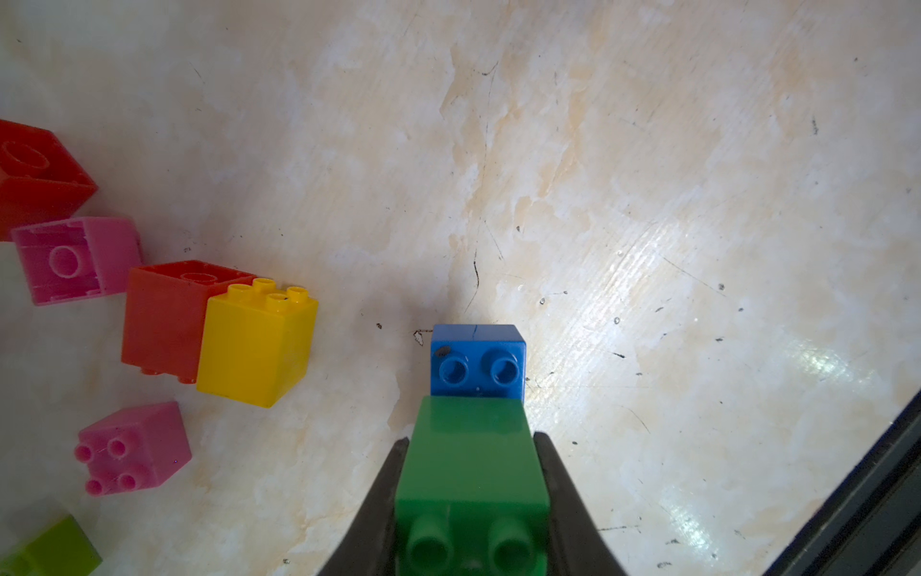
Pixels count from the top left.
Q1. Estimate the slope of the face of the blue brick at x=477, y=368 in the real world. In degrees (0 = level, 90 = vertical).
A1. 4 deg

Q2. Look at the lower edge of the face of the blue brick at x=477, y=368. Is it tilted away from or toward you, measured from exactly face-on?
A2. away

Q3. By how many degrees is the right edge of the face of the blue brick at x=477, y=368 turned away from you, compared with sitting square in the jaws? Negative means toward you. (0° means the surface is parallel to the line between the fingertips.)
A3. -2

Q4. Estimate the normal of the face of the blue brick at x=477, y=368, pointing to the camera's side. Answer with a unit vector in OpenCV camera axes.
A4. x=-0.05, y=0.14, z=-0.99

